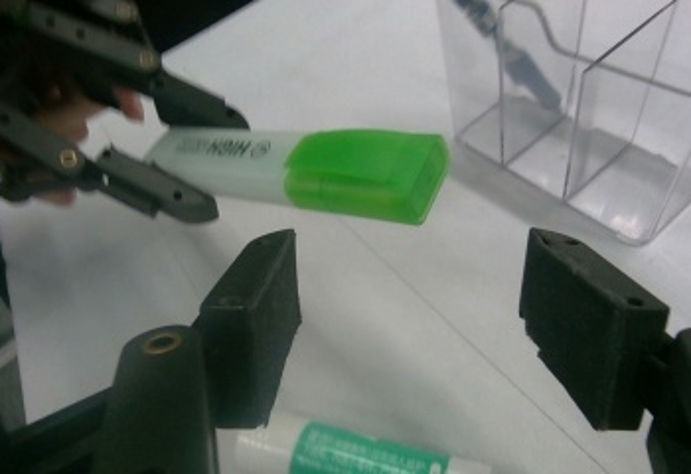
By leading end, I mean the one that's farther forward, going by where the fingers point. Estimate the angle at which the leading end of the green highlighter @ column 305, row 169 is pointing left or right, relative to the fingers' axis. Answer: left by 56 deg
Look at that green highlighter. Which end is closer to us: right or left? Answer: right
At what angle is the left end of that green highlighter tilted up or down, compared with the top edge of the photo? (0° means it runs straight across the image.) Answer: up by 5 deg
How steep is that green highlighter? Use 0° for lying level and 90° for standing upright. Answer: 8 deg
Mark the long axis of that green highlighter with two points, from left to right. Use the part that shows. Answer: column 149, row 155 and column 445, row 183
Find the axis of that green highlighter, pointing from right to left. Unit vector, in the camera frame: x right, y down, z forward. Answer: [-0.79, -0.16, 0.59]
